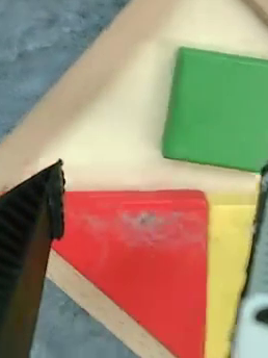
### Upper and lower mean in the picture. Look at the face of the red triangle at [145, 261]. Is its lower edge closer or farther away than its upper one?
farther away

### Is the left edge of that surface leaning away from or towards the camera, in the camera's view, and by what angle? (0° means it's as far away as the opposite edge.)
5° towards

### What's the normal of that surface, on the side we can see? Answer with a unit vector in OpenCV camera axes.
(0.05, 0.37, -0.93)

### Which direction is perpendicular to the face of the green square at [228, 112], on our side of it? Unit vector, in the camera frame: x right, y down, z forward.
(0.04, 0.35, -0.94)

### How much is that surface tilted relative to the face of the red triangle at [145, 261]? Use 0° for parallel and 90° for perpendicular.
1°

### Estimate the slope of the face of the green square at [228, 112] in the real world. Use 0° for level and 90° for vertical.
2°

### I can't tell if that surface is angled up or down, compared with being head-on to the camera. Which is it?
down

